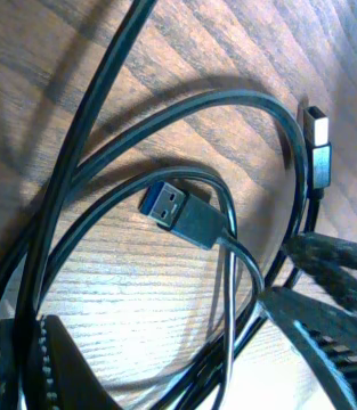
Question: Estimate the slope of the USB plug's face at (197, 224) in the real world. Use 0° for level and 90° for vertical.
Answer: 5 deg

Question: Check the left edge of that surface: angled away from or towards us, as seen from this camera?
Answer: towards us

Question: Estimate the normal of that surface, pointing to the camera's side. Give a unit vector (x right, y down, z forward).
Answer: [0.72, 0.38, -0.58]

